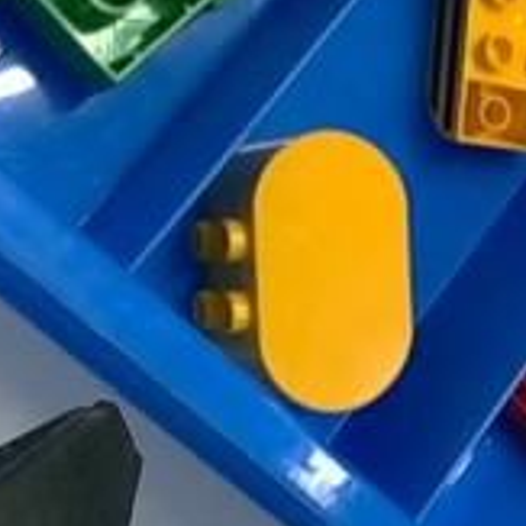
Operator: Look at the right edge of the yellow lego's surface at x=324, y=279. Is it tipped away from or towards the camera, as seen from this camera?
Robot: away
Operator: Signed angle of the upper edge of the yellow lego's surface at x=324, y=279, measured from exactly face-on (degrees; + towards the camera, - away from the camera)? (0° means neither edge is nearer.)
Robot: -1
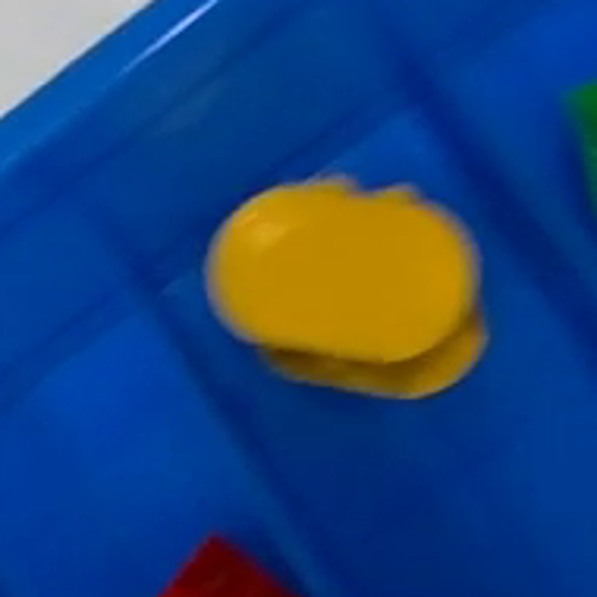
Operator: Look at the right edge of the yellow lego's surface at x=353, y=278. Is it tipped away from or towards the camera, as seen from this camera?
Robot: towards
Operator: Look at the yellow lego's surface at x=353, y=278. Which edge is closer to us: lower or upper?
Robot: lower
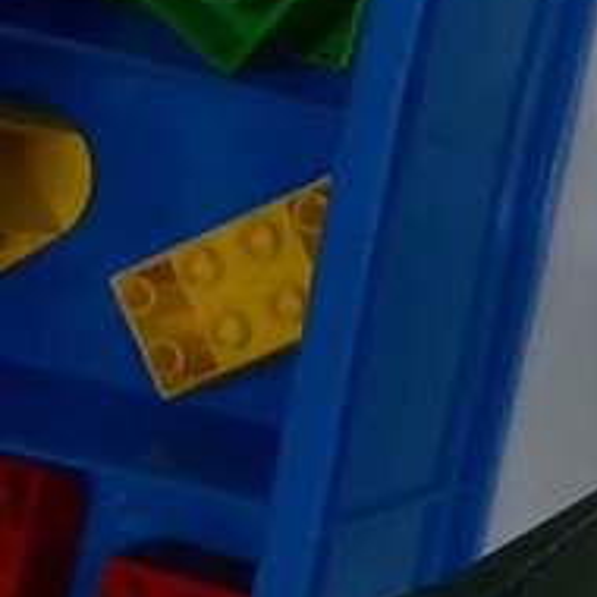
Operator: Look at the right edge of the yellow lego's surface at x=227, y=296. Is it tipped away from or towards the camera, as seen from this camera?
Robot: towards
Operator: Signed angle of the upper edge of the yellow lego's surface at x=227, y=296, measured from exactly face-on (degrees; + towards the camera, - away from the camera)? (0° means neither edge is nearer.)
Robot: 3
